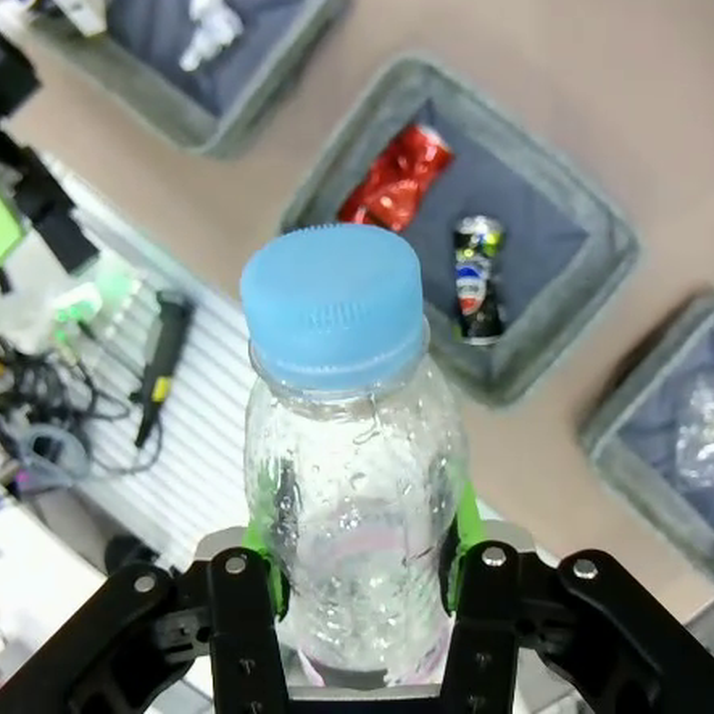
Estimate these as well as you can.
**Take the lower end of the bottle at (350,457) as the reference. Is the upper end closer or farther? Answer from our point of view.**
Closer

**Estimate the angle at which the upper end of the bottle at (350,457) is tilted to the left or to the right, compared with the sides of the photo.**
Left by 5 deg

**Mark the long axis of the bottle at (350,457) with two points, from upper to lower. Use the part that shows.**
(330,225) and (368,688)

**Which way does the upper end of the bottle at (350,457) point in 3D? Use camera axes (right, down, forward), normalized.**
(-0.07, -0.90, -0.44)

